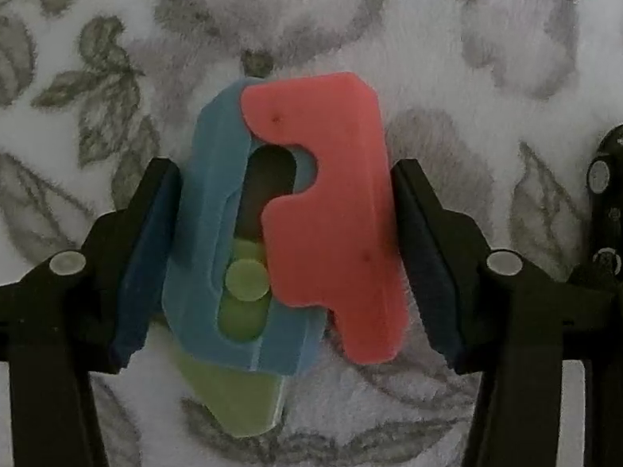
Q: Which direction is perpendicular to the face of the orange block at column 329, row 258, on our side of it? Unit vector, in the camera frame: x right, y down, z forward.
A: (0.01, 0.22, -0.97)
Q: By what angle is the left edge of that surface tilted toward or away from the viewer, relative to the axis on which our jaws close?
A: 4 degrees away from the viewer
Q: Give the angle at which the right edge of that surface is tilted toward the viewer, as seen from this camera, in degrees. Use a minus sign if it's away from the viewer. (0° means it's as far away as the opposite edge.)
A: -3
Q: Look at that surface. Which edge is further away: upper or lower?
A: The lower edge
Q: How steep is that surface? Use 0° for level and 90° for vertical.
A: 8 degrees
